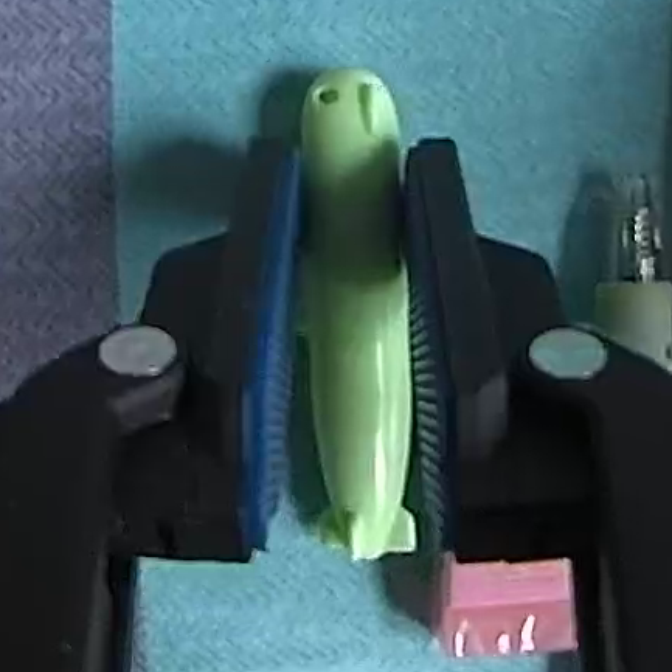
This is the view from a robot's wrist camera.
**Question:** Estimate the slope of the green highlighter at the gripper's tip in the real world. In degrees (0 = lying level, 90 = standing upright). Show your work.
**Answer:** Ends: upper 346,70; lower 369,561
Axis, lower to upper (right, down, forward): x=-0.04, y=-1.00, z=-0.08
Up: x=0.02, y=0.06, z=-1.00
Result: 1 degree

